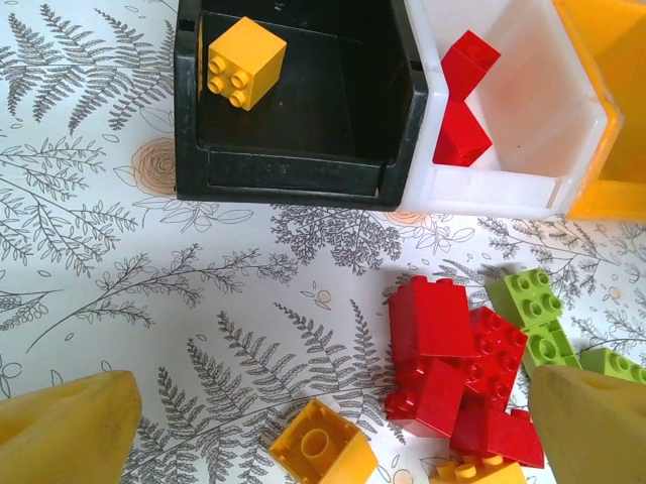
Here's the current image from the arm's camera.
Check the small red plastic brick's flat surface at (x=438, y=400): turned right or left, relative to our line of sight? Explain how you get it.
Normal (right, down, forward): (0.25, -0.42, -0.87)
Result: Right.
